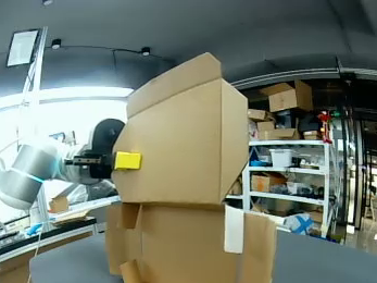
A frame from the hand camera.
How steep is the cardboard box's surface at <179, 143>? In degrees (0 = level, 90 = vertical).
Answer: 82°
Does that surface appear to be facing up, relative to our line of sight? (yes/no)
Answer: yes
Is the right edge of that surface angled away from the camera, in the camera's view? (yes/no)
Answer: no
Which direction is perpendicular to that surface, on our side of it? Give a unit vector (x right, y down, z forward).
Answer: x=-0.72, y=-0.20, z=-0.67
